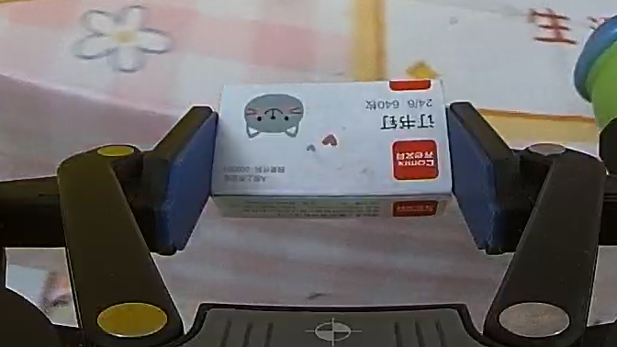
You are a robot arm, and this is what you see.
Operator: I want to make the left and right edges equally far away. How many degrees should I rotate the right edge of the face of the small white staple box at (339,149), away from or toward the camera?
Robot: 0 degrees
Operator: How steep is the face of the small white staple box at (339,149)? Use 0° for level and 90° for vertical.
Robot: 15 degrees
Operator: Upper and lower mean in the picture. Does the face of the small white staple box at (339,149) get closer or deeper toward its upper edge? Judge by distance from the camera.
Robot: deeper
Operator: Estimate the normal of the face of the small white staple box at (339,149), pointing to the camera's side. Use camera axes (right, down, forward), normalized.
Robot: x=-0.04, y=-0.40, z=-0.91
